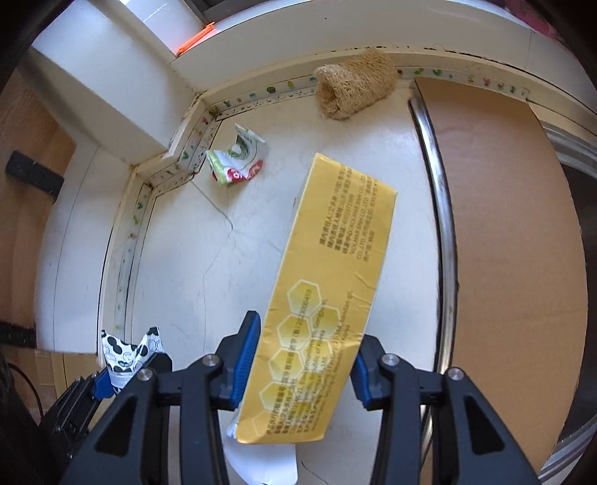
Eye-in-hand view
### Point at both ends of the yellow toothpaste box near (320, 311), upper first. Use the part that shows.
(358, 162) and (272, 454)

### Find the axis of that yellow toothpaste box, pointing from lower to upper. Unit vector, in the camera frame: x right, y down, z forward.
[0.28, -0.95, 0.15]

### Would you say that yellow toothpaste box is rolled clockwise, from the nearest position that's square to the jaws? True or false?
True

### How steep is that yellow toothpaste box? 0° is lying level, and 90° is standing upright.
3°

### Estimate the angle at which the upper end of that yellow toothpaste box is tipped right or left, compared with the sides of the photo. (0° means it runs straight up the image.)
Right by 17°

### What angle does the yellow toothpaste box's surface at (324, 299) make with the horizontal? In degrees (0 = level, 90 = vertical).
33°

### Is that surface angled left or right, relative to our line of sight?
Right

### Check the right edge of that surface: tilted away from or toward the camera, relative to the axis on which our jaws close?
Away

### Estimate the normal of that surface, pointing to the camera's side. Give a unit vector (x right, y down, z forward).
[0.21, -0.11, -0.97]

